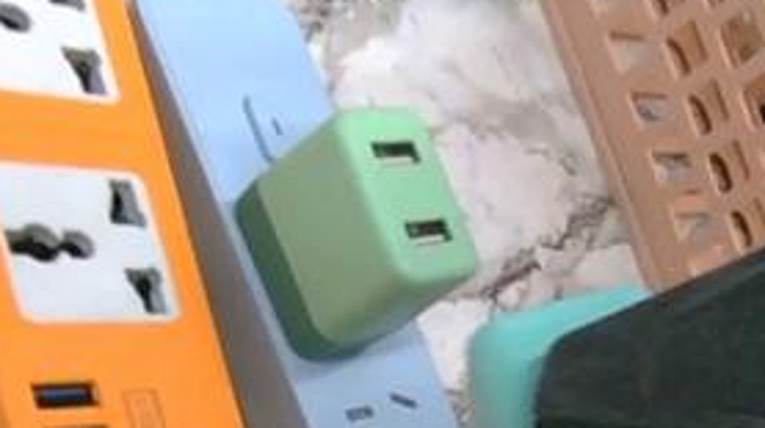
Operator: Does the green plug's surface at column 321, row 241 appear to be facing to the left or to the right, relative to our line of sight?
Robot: left
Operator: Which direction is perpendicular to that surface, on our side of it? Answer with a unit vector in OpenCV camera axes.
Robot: x=-0.73, y=0.09, z=-0.68
